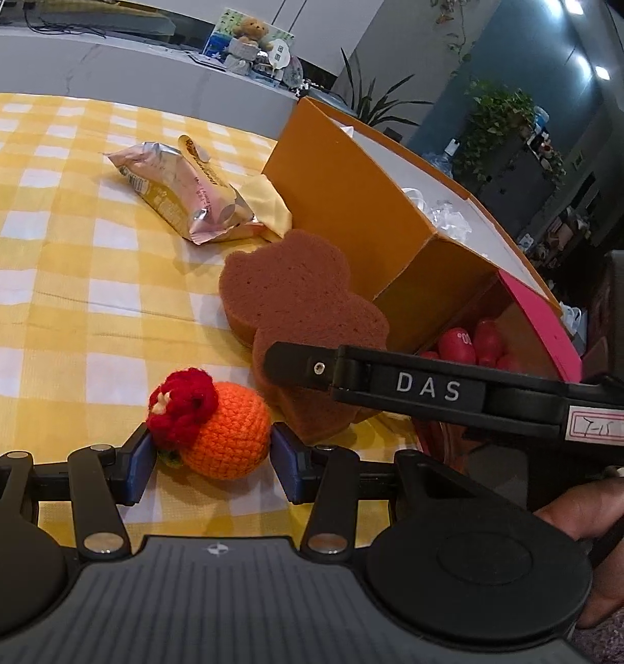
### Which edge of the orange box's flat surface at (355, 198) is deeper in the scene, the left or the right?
left

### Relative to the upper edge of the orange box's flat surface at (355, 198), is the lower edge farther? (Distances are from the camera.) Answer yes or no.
no

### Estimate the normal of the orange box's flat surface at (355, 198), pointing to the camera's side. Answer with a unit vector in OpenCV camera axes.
x=-0.77, y=-0.12, z=-0.63

